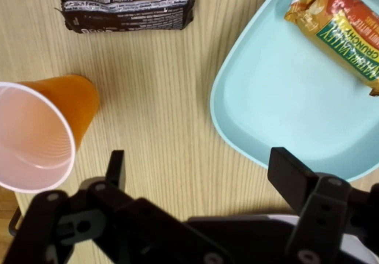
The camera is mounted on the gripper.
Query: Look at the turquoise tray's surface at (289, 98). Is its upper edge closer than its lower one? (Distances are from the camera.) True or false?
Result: true
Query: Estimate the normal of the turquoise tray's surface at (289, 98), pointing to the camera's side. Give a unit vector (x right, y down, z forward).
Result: (0.01, 0.37, -0.93)
